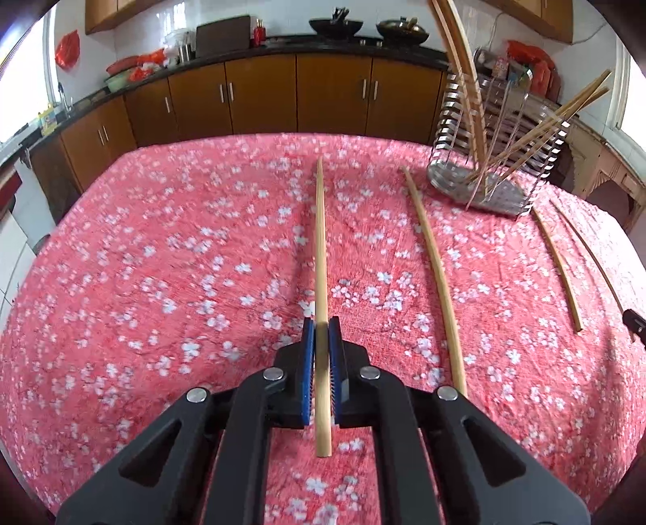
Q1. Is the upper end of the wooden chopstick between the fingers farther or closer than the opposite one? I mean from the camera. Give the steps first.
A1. Ends: upper (319, 157); lower (323, 457)
Axis, lower to upper (right, down, forward): x=-0.01, y=-0.75, z=0.66
Result: Farther.

